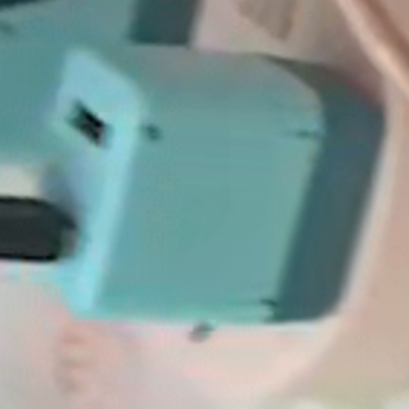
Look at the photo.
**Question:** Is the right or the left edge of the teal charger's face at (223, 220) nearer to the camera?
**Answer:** left

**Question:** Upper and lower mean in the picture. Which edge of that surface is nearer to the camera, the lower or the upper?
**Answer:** upper

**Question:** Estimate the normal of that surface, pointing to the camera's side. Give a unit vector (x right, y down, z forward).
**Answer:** x=0.43, y=0.34, z=-0.83

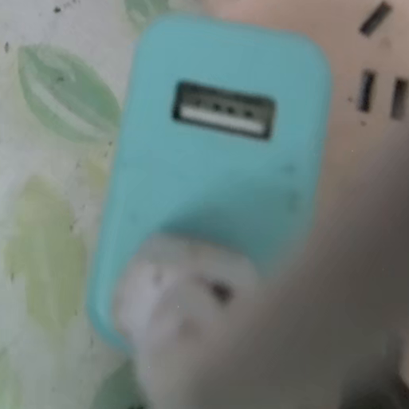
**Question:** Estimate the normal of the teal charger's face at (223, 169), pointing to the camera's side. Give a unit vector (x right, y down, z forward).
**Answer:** x=-0.03, y=0.06, z=-1.00

